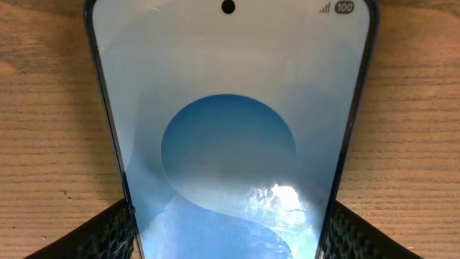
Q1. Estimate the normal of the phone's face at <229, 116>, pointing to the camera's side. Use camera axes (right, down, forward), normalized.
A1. (-0.03, 0.39, -0.92)

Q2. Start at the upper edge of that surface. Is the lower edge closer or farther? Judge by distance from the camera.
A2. farther

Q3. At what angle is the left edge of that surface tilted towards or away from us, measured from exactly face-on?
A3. away by 2 degrees

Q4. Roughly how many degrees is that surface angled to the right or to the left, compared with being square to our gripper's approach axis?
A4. left by 1 degree

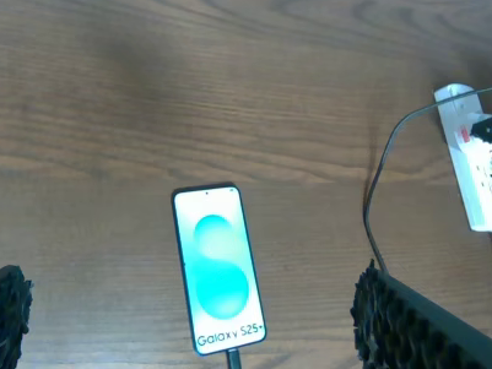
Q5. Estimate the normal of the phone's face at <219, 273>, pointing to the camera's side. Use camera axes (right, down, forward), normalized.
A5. (0.39, -0.21, -0.90)

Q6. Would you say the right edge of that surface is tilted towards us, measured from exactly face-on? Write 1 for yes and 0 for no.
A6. 0

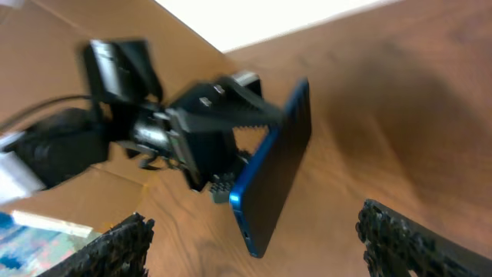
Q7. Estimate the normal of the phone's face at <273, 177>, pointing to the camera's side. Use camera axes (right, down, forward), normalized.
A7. (0.87, 0.11, -0.48)

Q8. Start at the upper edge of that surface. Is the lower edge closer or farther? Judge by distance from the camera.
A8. farther

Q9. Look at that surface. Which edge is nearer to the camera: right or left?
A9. left

